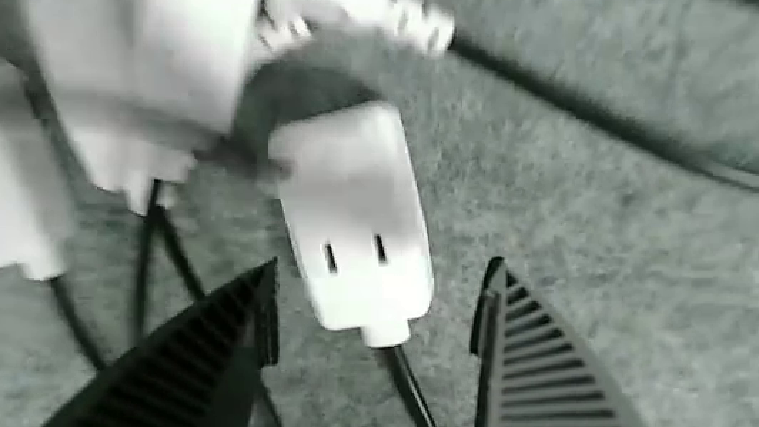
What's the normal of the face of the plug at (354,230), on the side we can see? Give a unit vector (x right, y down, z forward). x=-0.08, y=0.25, z=-0.97
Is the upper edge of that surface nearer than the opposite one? Yes.
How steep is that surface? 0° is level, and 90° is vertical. 2 degrees.
